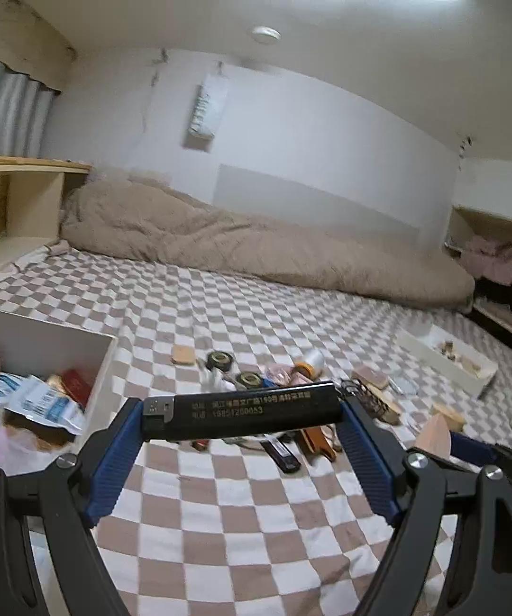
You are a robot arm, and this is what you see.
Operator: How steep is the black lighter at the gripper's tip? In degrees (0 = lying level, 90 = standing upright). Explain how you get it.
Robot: Ends: left (140, 421); right (340, 401)
Axis, right to left (right, down, forward): (-0.99, 0.09, -0.09)
Up: (0.23, -0.93, -0.30)
Result: 17°
